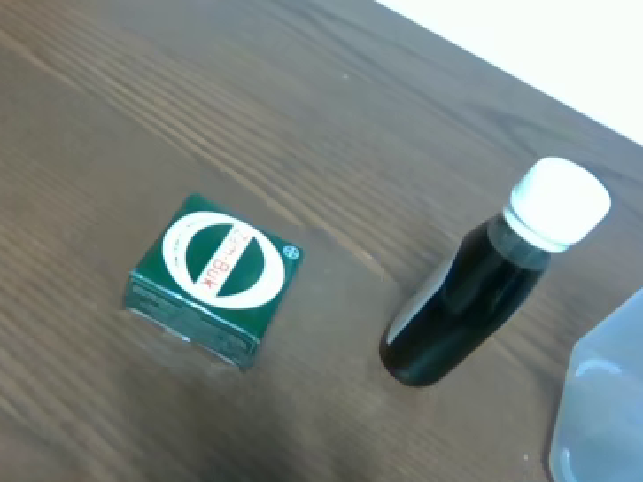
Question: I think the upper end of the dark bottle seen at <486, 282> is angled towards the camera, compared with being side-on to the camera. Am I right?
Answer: yes

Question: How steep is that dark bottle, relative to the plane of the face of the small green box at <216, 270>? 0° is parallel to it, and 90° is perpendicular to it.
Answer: 85°

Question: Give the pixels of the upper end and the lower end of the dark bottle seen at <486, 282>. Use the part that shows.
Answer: <591, 174> and <394, 375>

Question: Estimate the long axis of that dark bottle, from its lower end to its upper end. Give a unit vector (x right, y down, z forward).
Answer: (0.43, -0.70, -0.58)

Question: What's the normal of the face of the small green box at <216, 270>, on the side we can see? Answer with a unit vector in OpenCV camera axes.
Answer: (0.39, -0.66, -0.65)

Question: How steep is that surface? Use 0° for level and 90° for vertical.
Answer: 1°

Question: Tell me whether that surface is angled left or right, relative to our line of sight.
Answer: right

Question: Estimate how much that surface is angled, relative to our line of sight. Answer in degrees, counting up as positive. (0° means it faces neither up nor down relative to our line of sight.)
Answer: 41

